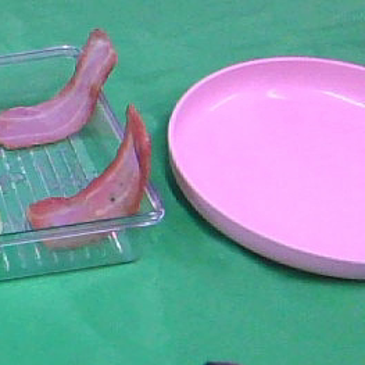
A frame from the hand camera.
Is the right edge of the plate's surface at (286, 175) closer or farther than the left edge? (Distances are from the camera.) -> farther
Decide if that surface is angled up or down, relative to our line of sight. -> up
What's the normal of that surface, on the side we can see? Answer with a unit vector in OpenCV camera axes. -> [0.21, -0.71, -0.67]
